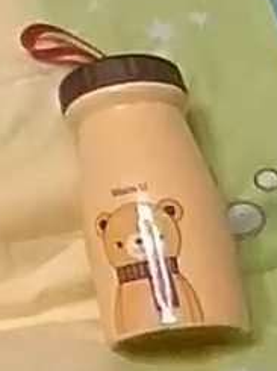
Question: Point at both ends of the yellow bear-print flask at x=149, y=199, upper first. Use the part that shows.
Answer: x=114, y=50 and x=178, y=351

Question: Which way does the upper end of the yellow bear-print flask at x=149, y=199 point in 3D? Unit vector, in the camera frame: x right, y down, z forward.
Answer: [-0.16, -0.91, 0.37]

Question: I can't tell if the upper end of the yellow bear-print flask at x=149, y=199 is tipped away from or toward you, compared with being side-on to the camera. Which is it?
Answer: away from me

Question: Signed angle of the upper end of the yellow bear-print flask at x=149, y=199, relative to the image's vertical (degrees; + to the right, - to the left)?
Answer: -12

